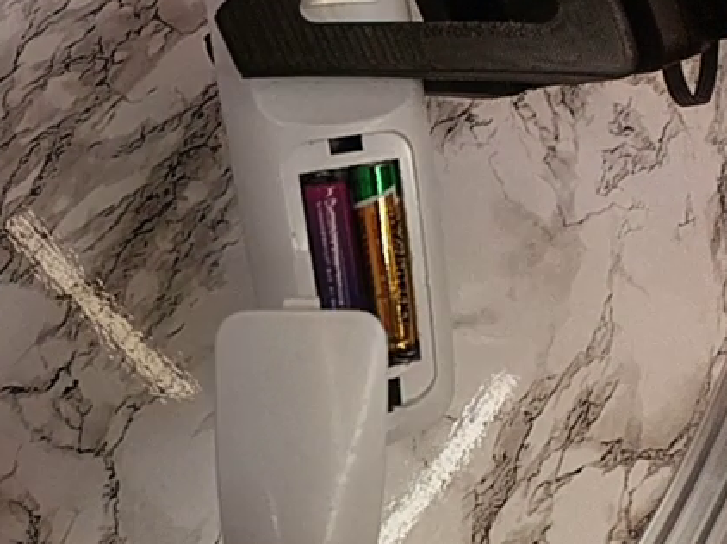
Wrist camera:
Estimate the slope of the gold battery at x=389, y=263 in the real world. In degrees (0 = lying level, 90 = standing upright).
22 degrees.
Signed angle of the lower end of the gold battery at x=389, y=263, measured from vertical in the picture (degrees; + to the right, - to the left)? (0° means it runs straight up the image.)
10
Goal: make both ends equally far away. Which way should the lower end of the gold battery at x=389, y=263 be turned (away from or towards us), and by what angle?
Turn it 12 degrees towards us.
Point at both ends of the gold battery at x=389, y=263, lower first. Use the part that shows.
x=405, y=361 and x=371, y=164
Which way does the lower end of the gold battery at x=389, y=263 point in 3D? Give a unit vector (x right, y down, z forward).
(0.17, 0.96, 0.20)
